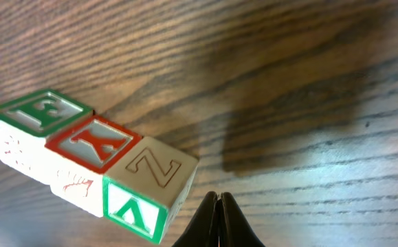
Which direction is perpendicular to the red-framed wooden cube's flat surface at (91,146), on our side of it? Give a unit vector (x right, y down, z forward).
x=0.22, y=-0.79, z=-0.57
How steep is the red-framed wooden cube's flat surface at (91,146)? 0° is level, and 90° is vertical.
90°
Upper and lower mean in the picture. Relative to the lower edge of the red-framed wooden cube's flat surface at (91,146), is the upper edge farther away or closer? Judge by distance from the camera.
farther away
